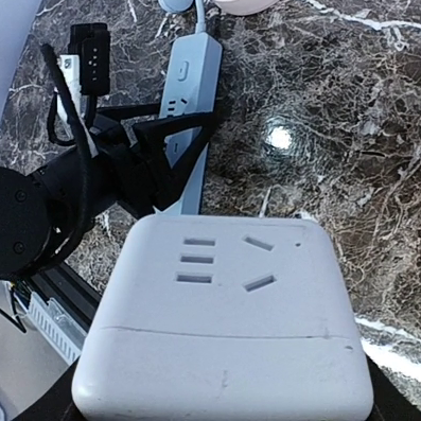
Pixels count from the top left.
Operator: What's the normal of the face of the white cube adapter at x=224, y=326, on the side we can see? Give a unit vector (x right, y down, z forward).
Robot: x=-0.02, y=-0.80, z=-0.60
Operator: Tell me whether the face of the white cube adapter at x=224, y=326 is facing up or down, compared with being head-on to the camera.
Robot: up
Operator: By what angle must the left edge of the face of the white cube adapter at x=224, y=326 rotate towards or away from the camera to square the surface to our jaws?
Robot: 0°
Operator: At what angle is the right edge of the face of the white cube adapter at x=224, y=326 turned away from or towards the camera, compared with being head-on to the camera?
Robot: 0°
